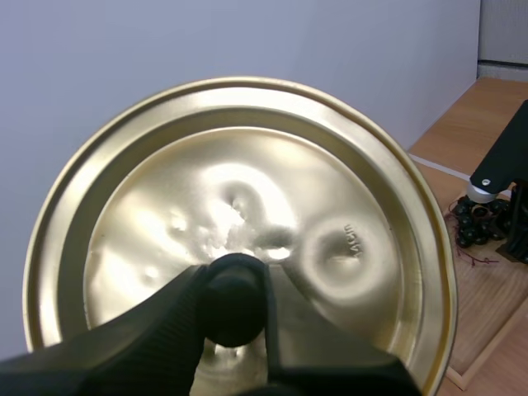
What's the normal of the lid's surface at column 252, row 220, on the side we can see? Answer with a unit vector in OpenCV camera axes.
(-0.08, -0.07, -0.99)
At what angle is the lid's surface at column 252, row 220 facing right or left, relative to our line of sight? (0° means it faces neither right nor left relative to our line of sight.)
left by 7 degrees
